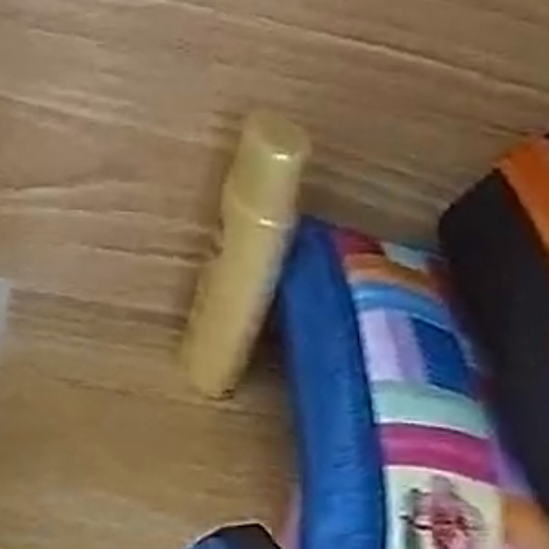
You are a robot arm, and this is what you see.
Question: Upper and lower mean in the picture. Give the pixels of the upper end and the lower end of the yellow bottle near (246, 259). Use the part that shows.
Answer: (283, 118) and (202, 397)

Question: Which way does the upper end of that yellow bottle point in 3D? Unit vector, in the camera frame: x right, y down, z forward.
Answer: [0.27, -0.85, -0.46]

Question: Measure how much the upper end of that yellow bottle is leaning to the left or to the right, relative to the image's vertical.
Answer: To the right by 16°

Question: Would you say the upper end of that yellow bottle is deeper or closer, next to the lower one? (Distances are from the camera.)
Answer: Closer

